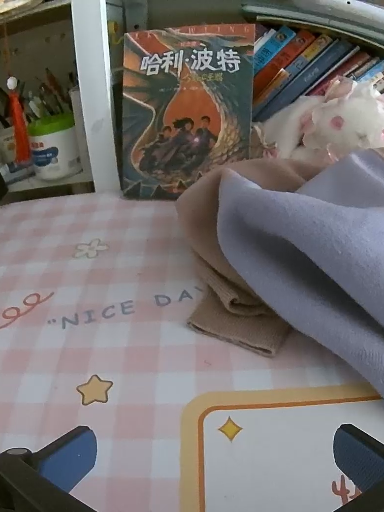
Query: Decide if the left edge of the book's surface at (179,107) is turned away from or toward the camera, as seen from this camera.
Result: away
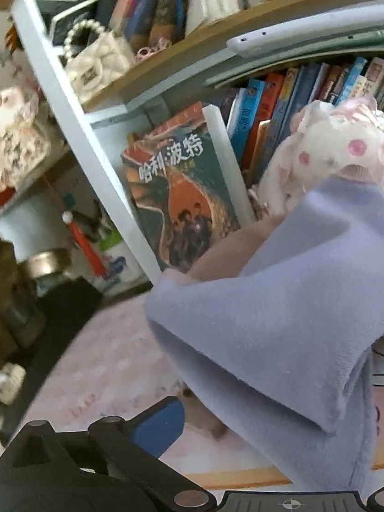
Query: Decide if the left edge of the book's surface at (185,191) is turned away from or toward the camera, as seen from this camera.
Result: away
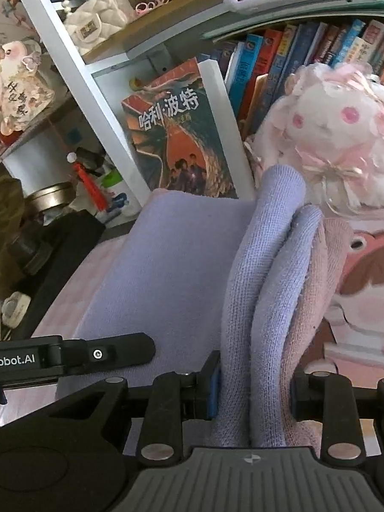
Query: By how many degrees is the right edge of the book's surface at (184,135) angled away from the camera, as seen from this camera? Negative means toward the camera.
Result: -42
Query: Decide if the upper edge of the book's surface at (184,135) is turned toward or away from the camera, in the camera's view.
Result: toward
